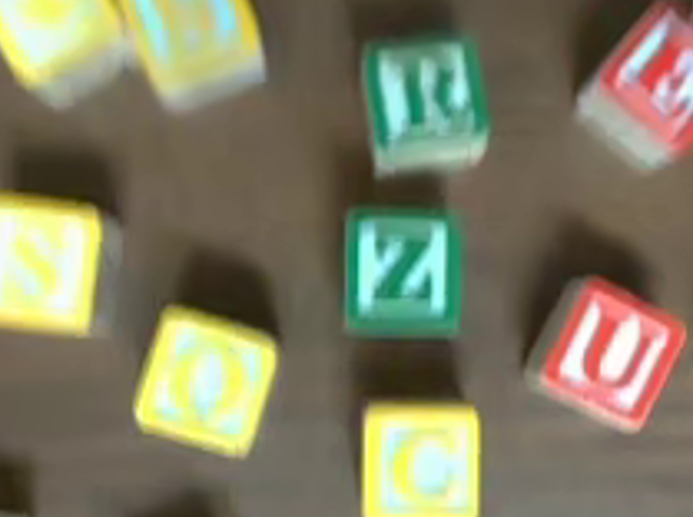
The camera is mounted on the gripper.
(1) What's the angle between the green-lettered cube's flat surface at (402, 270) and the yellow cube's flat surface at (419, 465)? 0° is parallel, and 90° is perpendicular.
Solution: 4°
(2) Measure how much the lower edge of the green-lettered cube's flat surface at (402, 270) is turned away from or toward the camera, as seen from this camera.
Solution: Toward the camera by 3°
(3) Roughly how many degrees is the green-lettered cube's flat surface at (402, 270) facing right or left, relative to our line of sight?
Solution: Right by 3°
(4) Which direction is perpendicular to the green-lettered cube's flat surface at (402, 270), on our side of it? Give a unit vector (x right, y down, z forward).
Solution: [0.00, -0.07, -1.00]
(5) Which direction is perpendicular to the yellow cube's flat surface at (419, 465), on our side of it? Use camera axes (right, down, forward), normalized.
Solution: [0.00, 0.00, -1.00]
